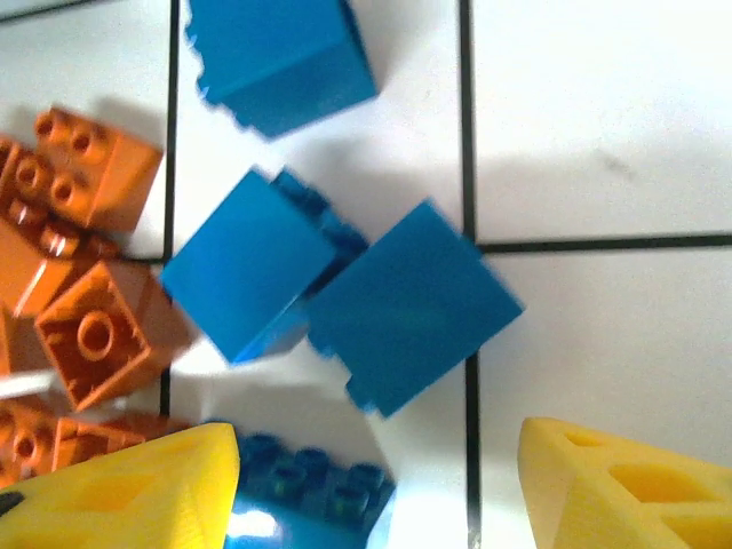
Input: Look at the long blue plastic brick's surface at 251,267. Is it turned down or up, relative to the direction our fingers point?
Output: Up
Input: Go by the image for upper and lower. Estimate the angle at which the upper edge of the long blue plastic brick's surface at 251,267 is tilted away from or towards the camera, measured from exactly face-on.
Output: Away from the camera by 6 deg
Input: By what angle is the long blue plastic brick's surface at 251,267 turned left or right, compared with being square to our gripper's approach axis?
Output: Left by 16 deg
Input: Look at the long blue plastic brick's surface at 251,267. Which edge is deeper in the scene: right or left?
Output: The left edge
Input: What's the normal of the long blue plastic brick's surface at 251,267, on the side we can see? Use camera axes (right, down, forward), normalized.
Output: [-0.26, -0.07, -0.96]
